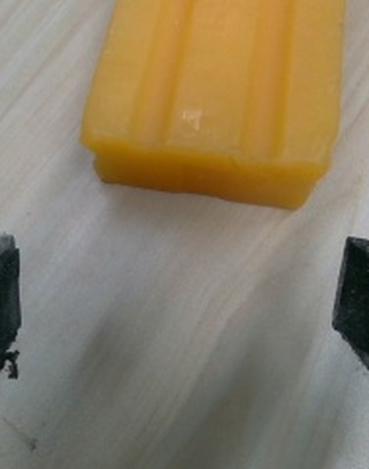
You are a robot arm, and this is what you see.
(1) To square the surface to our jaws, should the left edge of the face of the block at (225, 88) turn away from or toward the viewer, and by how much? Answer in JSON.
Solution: {"turn": "toward", "degrees": 5}
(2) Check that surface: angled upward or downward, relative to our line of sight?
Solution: Up.
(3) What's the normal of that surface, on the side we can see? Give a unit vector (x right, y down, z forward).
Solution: (0.02, -0.29, -0.96)
